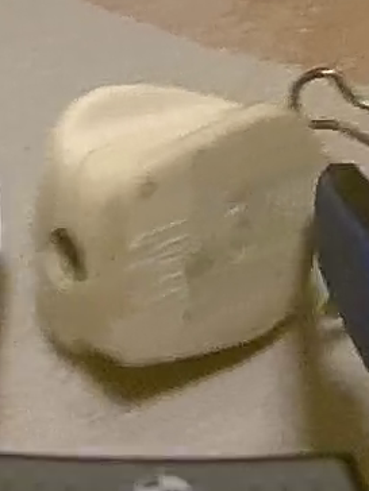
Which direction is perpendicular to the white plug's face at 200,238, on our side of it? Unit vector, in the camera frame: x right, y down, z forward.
[0.51, 0.47, -0.72]
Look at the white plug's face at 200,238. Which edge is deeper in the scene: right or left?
right
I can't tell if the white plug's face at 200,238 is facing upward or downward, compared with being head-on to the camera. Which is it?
down
